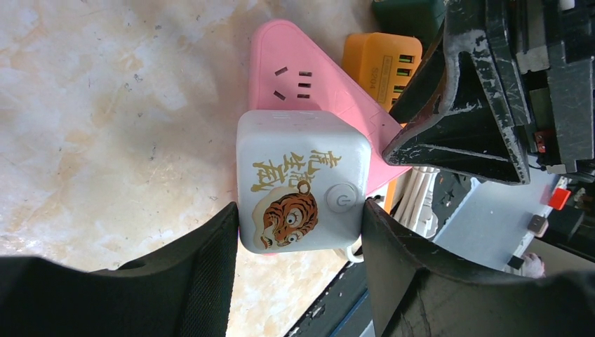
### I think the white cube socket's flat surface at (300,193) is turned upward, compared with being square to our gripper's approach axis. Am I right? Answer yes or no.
Yes.

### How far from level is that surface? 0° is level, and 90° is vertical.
25 degrees.

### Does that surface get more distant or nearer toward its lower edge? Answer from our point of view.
More distant.

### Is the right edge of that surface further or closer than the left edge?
Further.

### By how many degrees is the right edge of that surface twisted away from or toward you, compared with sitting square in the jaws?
11 degrees away.

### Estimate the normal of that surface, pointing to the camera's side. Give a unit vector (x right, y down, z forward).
(0.17, 0.36, -0.92)

